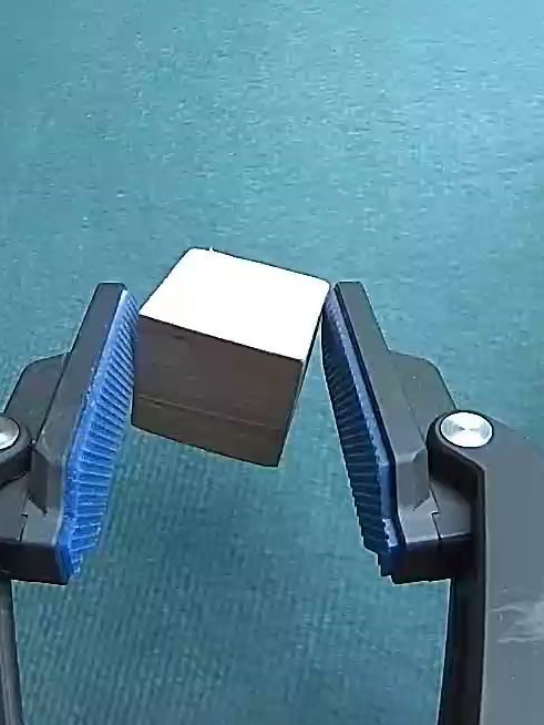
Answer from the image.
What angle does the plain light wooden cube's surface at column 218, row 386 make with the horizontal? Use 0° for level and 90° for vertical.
57 deg
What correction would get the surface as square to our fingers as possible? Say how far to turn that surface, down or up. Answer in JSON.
{"turn": "up", "degrees": 1}
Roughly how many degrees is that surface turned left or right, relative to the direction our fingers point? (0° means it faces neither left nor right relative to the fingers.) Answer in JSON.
{"direction": "left", "degrees": 16}
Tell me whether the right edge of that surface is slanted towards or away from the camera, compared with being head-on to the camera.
Towards
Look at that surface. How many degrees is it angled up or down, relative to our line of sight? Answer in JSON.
{"direction": "down", "degrees": 38}
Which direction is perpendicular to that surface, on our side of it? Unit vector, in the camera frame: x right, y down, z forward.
[-0.22, 0.56, -0.80]
